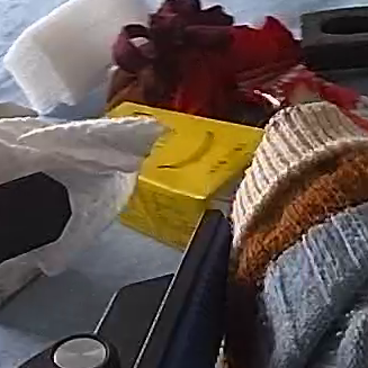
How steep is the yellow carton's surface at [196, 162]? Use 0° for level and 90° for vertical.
5°
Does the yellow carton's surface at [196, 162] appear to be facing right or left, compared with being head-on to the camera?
Left
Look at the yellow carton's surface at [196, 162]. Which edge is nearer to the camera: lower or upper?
Lower
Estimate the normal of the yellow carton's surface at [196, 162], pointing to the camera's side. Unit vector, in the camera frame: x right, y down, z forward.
x=-0.41, y=-0.77, z=-0.48
